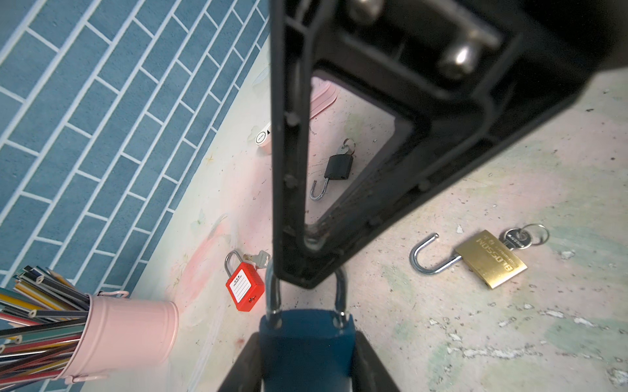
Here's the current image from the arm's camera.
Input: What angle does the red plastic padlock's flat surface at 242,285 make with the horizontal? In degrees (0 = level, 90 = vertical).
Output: 1 degree
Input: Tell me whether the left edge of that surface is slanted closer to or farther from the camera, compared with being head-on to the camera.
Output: Farther
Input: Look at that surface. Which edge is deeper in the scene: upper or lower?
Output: Upper
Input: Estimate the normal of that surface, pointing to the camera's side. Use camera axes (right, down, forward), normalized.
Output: (-0.50, -0.44, -0.75)
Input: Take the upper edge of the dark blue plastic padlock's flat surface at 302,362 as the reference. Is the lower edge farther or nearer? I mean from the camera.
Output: Farther
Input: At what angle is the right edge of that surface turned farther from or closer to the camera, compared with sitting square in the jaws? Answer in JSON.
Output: {"direction": "closer", "degrees": 3}
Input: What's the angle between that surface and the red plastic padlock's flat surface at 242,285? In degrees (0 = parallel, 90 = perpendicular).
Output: 48 degrees
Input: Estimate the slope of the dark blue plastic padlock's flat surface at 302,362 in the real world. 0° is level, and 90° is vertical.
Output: 47 degrees
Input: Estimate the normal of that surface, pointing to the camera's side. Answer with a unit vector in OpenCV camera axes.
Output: (0.00, 0.15, -0.99)
